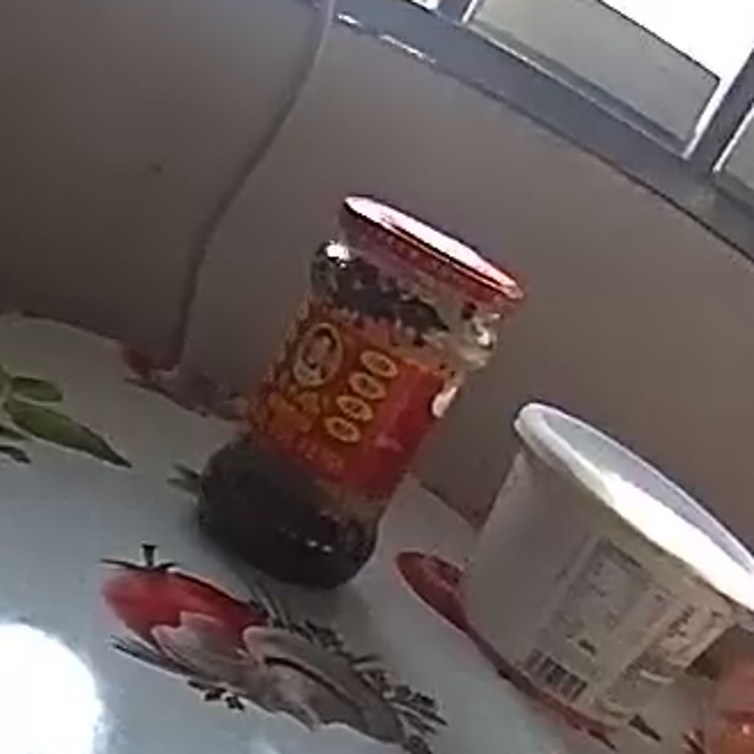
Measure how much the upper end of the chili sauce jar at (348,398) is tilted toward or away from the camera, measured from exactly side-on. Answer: toward by 13°
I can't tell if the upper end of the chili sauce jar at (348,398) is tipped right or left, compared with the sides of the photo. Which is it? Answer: right
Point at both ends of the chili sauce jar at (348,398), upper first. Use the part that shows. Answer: (440,232) and (255,567)
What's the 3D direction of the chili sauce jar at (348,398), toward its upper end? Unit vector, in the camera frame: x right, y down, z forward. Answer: x=0.48, y=-0.85, z=-0.19
